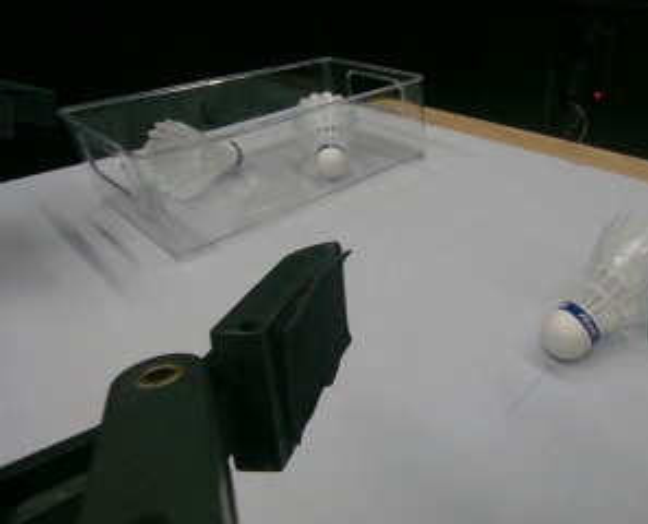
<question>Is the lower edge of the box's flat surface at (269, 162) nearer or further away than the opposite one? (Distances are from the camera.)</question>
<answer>Further away.</answer>
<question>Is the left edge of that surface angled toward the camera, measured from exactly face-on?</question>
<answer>Yep.</answer>
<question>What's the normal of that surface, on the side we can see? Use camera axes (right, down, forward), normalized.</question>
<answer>[0.59, 0.44, -0.68]</answer>
